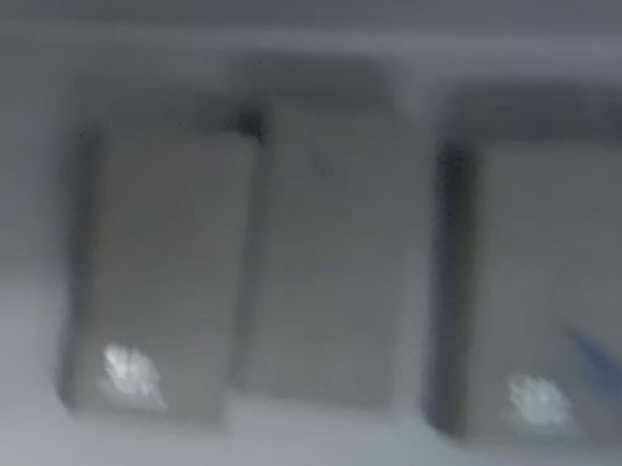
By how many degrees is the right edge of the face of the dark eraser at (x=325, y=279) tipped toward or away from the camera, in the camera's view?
23° away
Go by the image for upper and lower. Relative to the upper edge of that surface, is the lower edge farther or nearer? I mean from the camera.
farther
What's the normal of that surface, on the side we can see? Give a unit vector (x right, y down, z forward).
(0.38, 0.09, -0.92)
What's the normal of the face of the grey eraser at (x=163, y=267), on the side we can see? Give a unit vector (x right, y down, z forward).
(0.48, 0.12, -0.87)
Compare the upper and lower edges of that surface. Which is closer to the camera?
upper
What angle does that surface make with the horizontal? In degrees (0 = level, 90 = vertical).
4°
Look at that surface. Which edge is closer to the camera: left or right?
left
